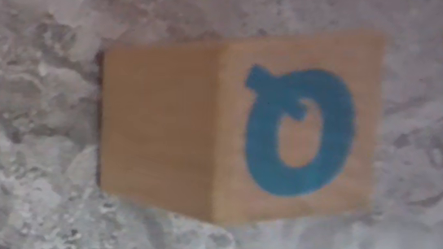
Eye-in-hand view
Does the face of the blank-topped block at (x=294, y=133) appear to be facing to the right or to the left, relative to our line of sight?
Right
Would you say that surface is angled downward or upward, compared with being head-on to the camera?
Down
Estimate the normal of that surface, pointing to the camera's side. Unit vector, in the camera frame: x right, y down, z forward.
x=0.70, y=0.10, z=-0.71
